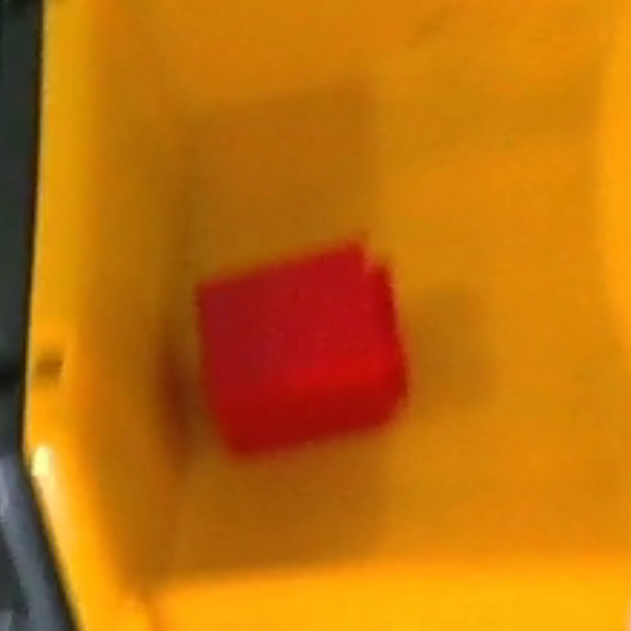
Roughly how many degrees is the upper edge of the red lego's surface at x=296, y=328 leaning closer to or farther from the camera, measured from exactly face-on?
25 degrees farther.

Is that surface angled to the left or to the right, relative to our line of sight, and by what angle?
7 degrees left.

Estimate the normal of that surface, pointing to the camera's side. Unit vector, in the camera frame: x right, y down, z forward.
(-0.10, -0.43, -0.90)

